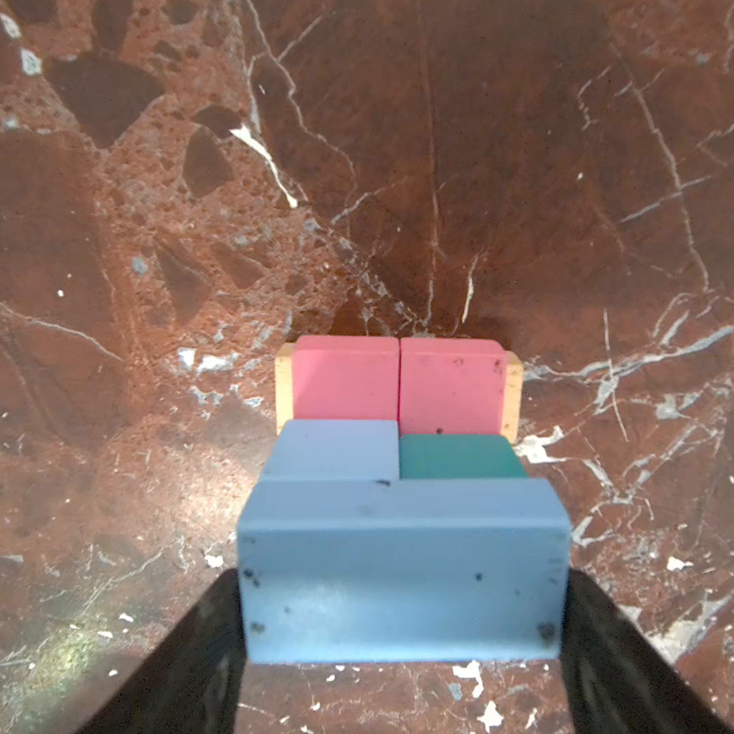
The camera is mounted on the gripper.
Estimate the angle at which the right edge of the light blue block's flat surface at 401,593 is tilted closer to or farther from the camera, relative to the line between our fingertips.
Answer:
0 deg
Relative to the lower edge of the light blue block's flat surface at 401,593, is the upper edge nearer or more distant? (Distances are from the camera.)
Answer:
nearer
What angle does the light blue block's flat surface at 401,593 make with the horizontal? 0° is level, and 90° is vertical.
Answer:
2 deg
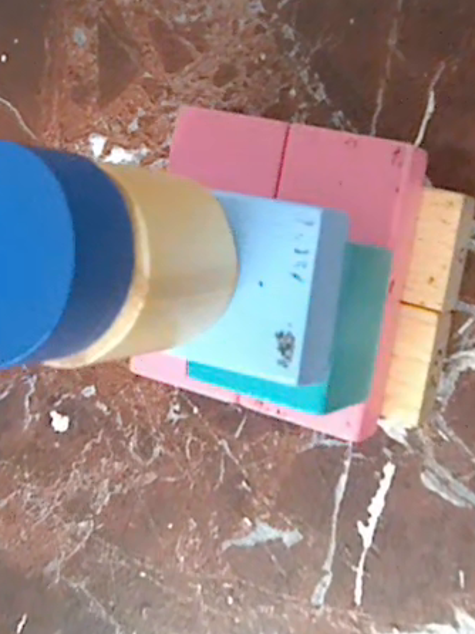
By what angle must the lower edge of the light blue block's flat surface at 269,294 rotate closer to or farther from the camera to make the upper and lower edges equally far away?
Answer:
turn it 1 deg farther from the camera
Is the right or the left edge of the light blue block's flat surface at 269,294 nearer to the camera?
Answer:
right
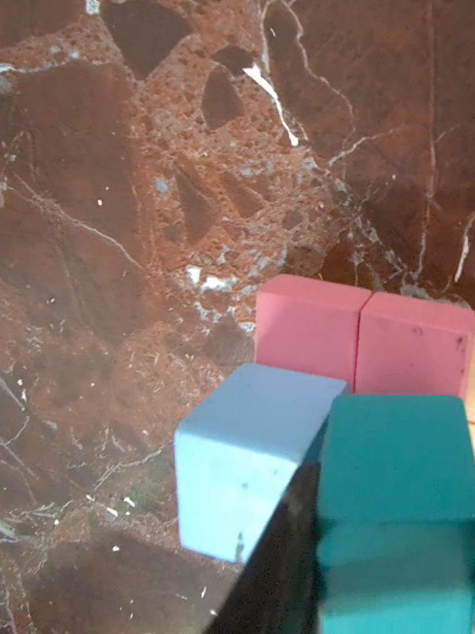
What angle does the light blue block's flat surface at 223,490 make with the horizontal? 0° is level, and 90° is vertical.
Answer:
0 deg
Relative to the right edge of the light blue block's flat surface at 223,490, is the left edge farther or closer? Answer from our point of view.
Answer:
farther
